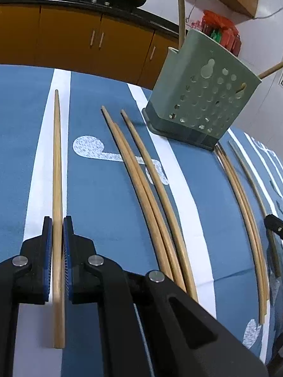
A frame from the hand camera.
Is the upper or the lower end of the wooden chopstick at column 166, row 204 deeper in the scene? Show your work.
Ends: lower column 193, row 303; upper column 121, row 110
Axis, upper to lower (right, down, forward): (0.31, 0.82, -0.48)
Result: the upper end

